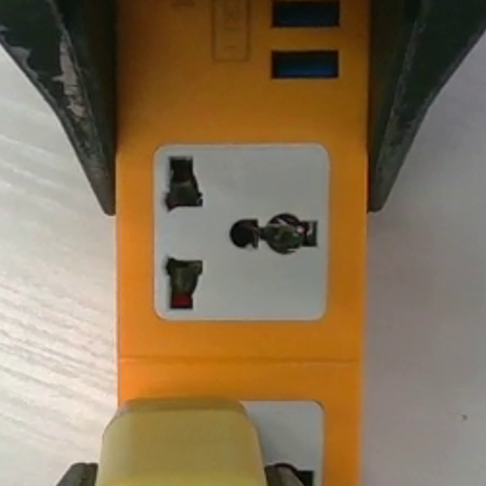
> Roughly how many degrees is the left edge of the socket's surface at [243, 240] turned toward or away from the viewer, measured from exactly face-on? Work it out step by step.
Normal (right, down, forward): (0.04, -0.08, -1.00)
Result: 2 degrees toward
